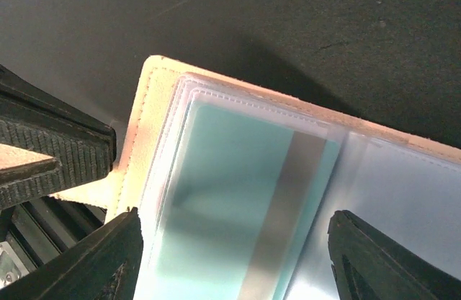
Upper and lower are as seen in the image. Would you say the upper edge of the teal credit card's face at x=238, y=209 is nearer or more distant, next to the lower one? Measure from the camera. Nearer.
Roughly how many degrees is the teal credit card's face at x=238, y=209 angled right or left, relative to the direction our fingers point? 0 deg.
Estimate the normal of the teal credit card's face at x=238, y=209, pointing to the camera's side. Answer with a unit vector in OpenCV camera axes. x=-0.01, y=0.16, z=-0.99
